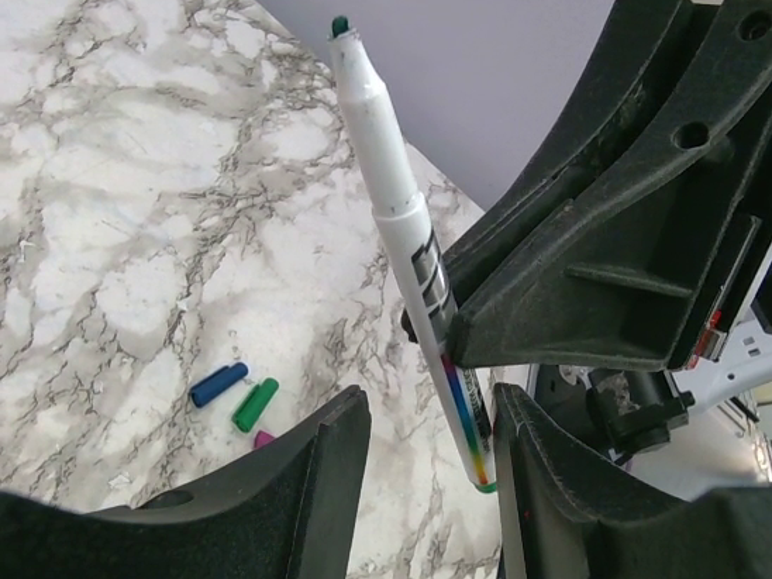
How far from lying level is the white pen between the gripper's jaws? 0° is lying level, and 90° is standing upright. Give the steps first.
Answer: Ends: upper (337, 17); lower (489, 492)
Axis, lower to upper (right, down, forward): x=-0.28, y=-0.75, z=-0.60
Up: x=0.57, y=-0.50, z=-0.65
Result: 37°
